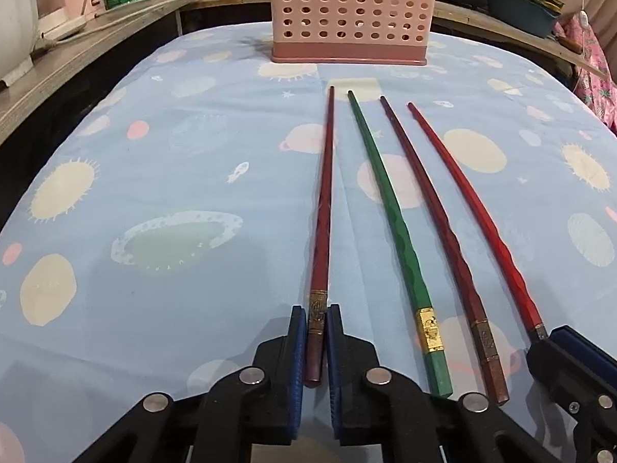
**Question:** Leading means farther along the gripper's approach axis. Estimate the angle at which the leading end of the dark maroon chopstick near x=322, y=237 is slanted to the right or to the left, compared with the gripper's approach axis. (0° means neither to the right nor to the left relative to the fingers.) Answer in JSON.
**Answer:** {"direction": "right", "degrees": 5}

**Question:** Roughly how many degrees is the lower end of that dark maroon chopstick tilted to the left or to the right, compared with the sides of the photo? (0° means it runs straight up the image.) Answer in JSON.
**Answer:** {"direction": "left", "degrees": 4}

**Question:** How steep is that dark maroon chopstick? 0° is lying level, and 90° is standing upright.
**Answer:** 0°.

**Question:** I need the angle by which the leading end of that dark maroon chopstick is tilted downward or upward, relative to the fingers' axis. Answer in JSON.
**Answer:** {"direction": "up", "degrees": 36}

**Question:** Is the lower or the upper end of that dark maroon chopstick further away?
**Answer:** The upper end.

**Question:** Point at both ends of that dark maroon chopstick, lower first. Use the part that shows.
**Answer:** x=311, y=387 and x=332, y=87

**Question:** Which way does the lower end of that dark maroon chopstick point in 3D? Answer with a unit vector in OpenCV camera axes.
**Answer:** x=-0.08, y=0.77, z=-0.63

